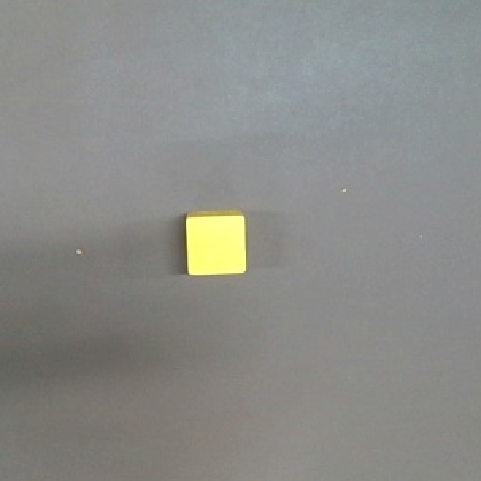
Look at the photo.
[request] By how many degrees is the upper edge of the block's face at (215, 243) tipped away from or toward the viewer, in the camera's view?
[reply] toward the viewer by 7 deg
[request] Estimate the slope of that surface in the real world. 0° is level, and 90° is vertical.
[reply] 4 deg
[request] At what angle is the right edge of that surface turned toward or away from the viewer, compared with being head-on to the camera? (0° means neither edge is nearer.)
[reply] toward the viewer by 2 deg
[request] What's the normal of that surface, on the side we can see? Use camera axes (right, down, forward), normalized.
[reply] [0.00, 0.12, -0.99]
